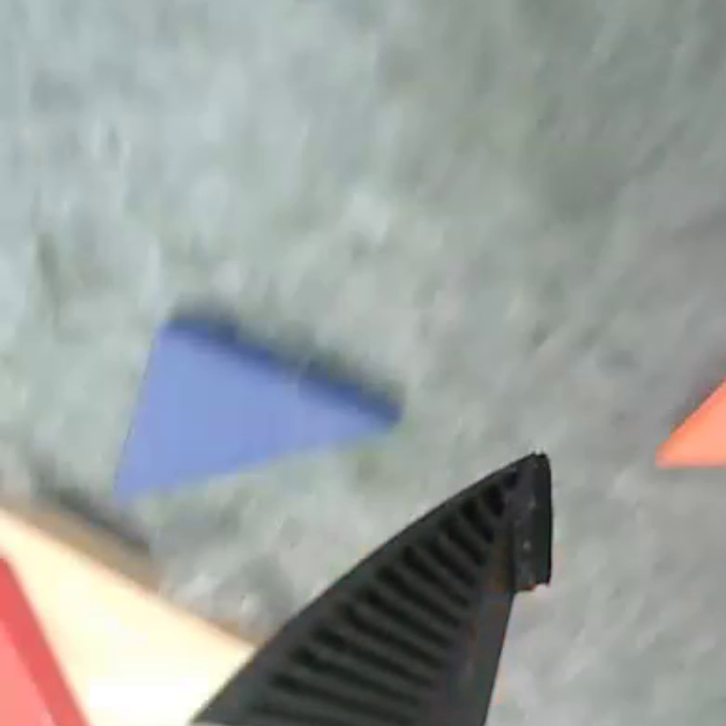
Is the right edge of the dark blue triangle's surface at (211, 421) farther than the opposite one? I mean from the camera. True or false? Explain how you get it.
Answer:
Normal (right, down, forward): (-0.36, 0.34, -0.87)
Result: false
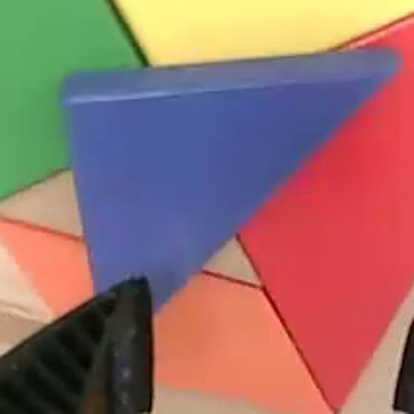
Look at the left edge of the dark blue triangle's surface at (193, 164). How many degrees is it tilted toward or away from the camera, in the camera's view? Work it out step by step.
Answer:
Normal (right, down, forward): (0.06, 0.59, -0.81)
Result: toward the camera by 3°
